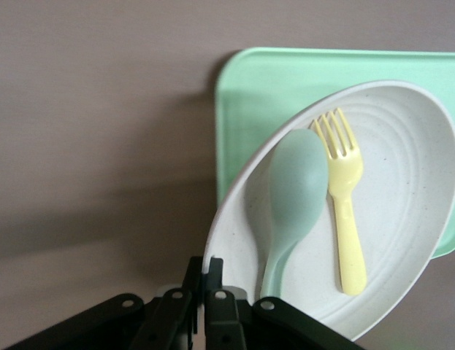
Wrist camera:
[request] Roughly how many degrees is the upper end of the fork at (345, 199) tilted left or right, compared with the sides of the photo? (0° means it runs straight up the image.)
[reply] Left by 5°
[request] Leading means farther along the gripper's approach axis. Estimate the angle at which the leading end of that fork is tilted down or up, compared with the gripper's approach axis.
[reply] Down by 68°
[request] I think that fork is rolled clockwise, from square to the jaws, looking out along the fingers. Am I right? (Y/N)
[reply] N
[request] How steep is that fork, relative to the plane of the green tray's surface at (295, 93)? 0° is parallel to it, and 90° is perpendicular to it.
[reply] 2°
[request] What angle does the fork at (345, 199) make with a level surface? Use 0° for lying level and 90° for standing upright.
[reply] 3°
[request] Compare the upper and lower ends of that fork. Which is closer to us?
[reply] The upper end
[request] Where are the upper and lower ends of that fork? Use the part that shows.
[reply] (337, 108) and (352, 295)
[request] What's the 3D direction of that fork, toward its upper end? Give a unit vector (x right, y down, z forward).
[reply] [-0.25, -0.86, -0.44]
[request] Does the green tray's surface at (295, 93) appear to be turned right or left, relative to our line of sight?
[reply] Right
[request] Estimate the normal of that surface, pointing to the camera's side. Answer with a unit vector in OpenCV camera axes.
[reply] [0.38, 0.30, -0.88]
